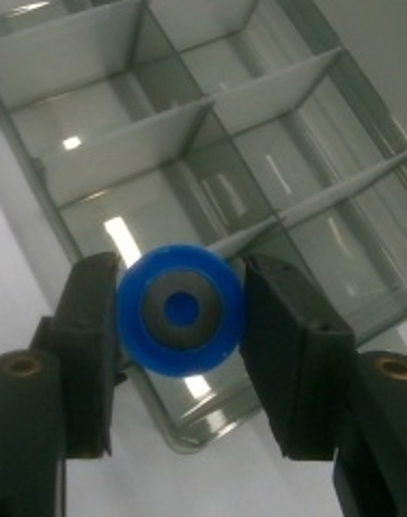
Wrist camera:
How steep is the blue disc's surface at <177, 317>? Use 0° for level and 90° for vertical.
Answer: 21 degrees
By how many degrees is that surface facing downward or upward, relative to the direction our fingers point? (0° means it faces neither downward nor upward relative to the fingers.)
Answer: Upward by 19 degrees
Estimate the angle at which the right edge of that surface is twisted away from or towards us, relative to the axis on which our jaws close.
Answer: Towards us by 6 degrees
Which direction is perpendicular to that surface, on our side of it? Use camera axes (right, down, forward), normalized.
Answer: [0.04, -0.01, -1.00]
